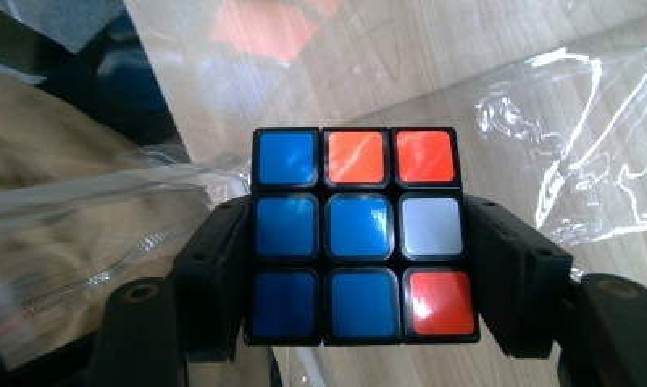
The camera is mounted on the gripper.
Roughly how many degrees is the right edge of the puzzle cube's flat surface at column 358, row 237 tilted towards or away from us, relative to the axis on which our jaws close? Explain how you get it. Normal (right, down, forward): (-0.02, -0.29, -0.96)
Line between the fingertips: (1.00, 0.01, 0.01)
Result: towards by 1 degree
